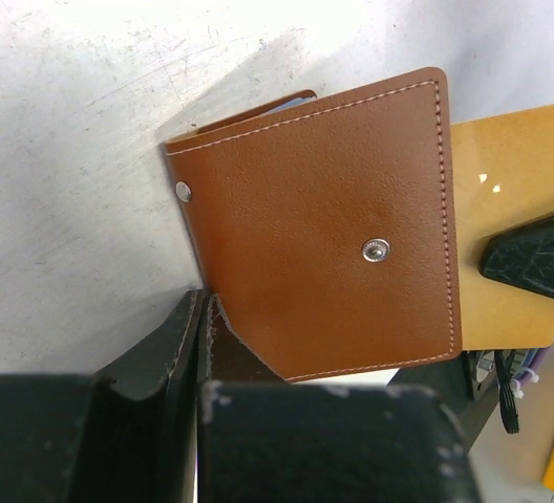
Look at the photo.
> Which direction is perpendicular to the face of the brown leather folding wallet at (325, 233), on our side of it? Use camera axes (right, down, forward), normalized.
x=-0.02, y=0.41, z=-0.91
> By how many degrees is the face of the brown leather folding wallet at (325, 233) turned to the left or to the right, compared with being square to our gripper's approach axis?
to the left by 9°
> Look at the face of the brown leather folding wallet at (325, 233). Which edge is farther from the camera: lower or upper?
the lower edge
